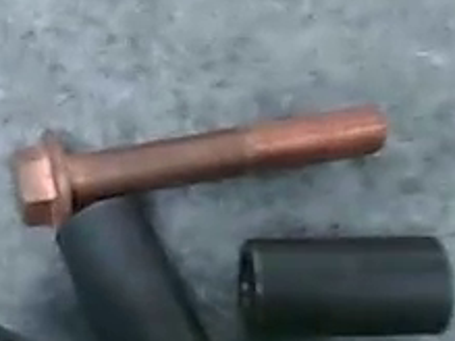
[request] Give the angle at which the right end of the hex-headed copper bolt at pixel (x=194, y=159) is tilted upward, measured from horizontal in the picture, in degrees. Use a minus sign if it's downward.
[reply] 9
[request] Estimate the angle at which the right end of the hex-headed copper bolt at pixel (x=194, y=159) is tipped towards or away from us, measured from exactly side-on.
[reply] 18 degrees away.
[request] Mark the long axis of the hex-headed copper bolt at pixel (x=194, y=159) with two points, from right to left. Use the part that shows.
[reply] (x=388, y=127) and (x=15, y=189)
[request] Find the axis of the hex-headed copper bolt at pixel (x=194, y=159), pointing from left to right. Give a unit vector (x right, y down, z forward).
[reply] x=0.93, y=-0.16, z=0.33
